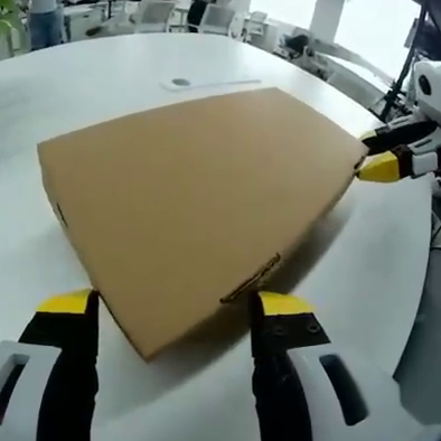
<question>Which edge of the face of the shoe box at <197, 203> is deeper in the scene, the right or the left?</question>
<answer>The right edge.</answer>
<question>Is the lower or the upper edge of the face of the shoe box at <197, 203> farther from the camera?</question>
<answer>The upper edge.</answer>
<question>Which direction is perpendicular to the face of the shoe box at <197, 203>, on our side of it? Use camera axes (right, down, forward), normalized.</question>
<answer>[0.26, -0.56, -0.79]</answer>
